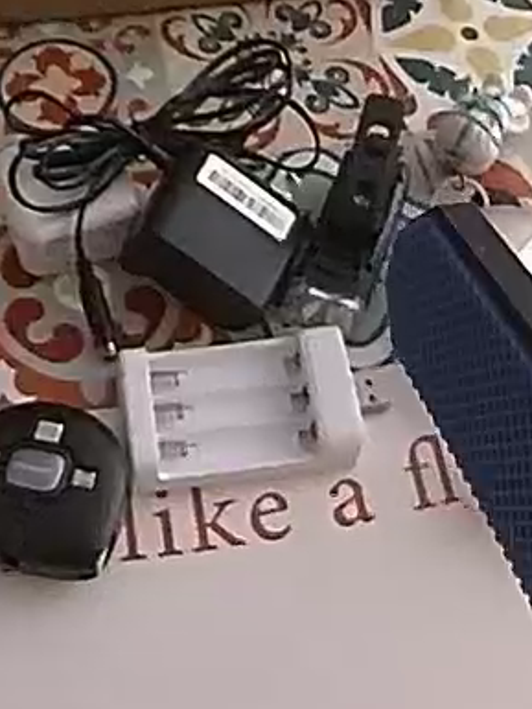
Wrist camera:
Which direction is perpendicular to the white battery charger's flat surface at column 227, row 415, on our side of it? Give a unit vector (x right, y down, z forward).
x=0.21, y=-0.41, z=-0.89
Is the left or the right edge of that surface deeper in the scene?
Right.
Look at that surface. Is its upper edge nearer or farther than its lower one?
Farther.
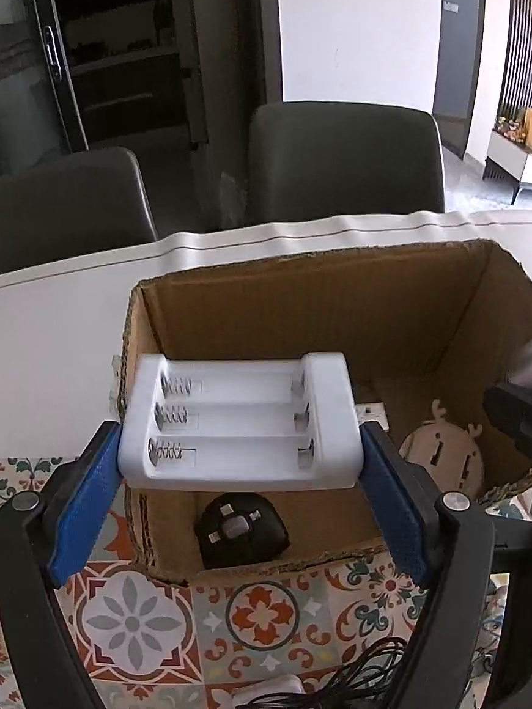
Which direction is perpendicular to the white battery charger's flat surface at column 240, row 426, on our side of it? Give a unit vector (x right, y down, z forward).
x=0.03, y=-0.59, z=-0.81
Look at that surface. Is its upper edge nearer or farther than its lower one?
Farther.
